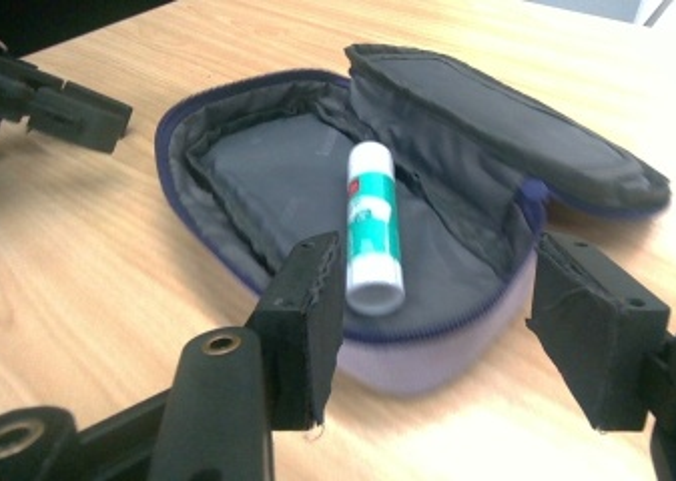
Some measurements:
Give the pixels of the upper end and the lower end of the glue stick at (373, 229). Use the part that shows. (370, 141) and (376, 316)
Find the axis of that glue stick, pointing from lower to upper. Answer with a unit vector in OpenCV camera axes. (0.03, -0.77, 0.64)
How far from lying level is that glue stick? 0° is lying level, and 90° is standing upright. 2 degrees
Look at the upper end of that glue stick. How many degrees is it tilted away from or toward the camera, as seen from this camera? Away by 44 degrees
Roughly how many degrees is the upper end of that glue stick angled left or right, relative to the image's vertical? Left by 2 degrees
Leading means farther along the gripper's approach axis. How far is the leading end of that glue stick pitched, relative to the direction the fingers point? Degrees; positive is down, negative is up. -32
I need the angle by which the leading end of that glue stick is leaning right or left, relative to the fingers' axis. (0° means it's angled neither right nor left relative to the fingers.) Left by 5 degrees
